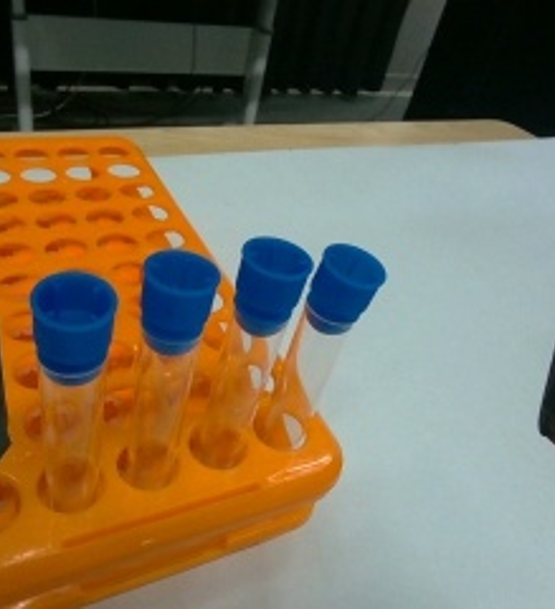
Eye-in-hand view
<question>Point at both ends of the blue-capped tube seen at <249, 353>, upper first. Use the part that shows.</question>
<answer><285, 241> and <211, 467></answer>
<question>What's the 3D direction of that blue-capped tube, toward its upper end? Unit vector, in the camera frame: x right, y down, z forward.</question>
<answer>(0.25, -0.71, -0.66)</answer>
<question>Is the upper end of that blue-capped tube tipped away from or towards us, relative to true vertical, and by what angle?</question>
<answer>4° towards us</answer>
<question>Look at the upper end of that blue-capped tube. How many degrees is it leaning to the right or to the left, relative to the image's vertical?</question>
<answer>18° to the right</answer>
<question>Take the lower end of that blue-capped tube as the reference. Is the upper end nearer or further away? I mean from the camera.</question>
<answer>nearer</answer>
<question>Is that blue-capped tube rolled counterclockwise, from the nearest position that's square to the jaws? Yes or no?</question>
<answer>no</answer>
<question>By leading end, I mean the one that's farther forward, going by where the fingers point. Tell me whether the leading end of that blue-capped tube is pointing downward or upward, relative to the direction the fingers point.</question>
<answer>downward</answer>
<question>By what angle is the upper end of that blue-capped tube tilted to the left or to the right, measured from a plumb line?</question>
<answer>2° to the right</answer>
